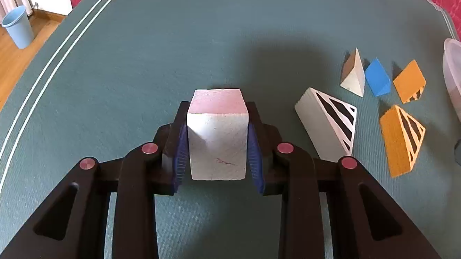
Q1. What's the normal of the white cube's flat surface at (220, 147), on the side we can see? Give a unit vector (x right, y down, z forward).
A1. x=0.04, y=0.49, z=-0.87

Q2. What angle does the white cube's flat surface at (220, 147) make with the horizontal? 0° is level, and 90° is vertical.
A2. 51 degrees.

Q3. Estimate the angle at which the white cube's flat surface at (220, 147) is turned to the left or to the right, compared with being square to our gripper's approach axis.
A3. Left by 1 degree.

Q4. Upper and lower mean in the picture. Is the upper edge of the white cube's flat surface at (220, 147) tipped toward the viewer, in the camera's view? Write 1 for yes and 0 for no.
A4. 1

